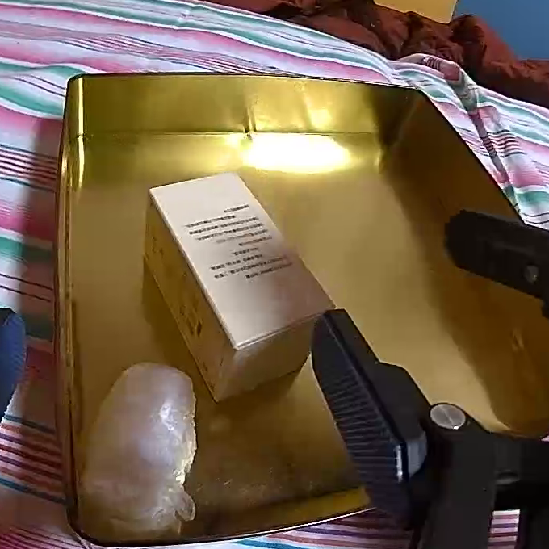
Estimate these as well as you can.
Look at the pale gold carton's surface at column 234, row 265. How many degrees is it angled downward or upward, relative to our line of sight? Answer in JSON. {"direction": "up", "degrees": 40}
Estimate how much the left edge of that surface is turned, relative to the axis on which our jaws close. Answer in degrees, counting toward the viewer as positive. 3
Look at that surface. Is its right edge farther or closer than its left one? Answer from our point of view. farther
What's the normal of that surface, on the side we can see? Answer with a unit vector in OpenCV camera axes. [0.21, -0.62, -0.75]
